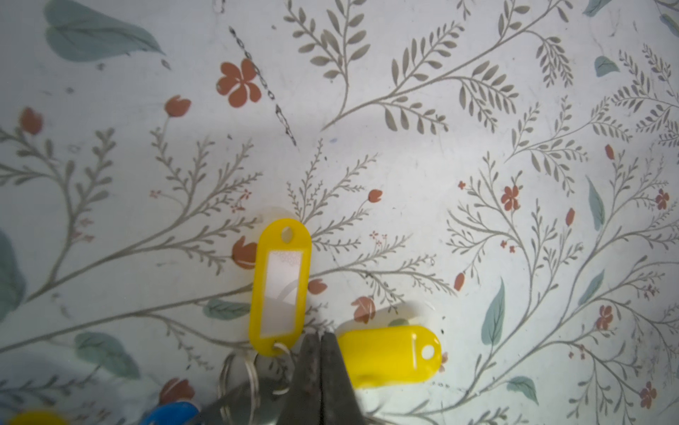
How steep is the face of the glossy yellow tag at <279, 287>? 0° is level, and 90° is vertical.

2°

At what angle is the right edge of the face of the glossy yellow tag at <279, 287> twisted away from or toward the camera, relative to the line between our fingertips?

15° away from the camera

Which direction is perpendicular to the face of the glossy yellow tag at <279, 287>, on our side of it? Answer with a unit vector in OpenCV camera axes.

x=0.35, y=0.06, z=-0.94

